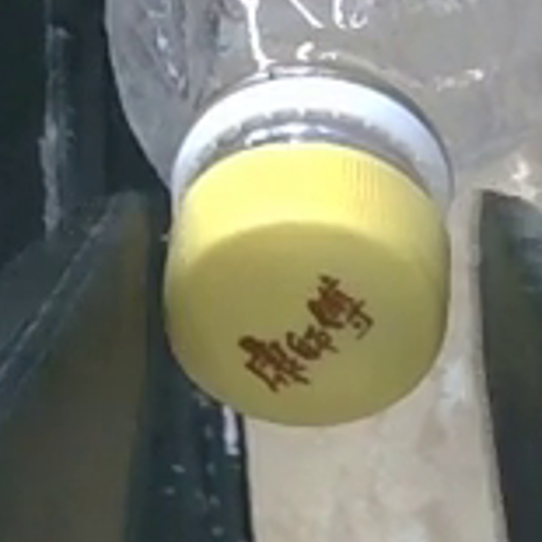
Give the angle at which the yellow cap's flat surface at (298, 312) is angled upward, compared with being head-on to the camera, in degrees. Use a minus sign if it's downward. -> -37
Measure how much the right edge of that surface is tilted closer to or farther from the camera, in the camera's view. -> 6 degrees closer.
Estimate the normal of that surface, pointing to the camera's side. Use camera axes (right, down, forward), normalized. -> x=-0.11, y=0.58, z=-0.81
